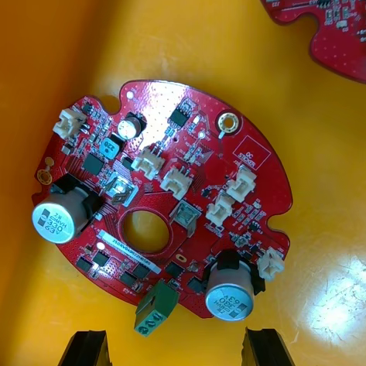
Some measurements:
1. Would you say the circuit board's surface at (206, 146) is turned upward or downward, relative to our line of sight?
Down
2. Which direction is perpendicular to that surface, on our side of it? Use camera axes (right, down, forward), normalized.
(-0.17, 0.37, -0.91)
